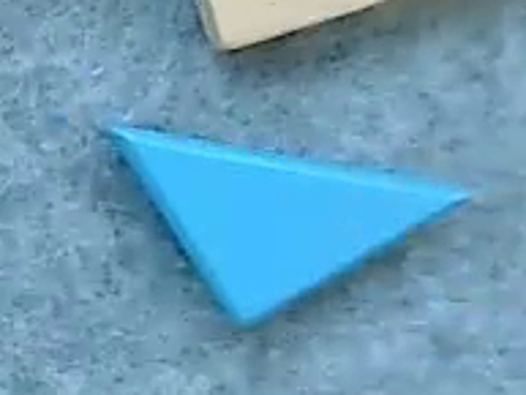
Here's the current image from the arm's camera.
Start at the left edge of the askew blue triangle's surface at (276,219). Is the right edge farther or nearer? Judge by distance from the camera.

Farther.

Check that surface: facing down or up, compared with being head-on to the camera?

Down.

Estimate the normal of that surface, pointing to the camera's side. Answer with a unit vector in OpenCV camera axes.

x=0.22, y=0.13, z=-0.97

